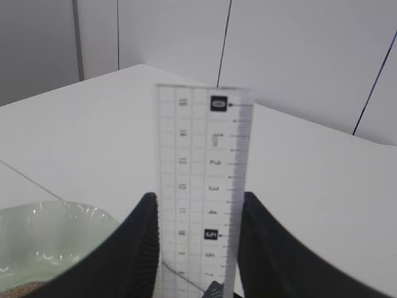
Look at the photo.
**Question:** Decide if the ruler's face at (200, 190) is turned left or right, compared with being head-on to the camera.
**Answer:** Left

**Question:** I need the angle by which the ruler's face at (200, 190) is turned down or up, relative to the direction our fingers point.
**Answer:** Down by 2°

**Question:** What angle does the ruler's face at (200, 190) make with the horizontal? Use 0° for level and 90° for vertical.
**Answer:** 87°

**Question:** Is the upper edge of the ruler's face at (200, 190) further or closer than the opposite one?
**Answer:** Closer

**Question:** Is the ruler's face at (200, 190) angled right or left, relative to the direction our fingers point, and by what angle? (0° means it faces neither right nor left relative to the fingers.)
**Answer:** Left by 10°

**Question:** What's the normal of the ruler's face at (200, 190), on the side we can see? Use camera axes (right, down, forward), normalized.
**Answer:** (-0.15, 0.48, -0.87)

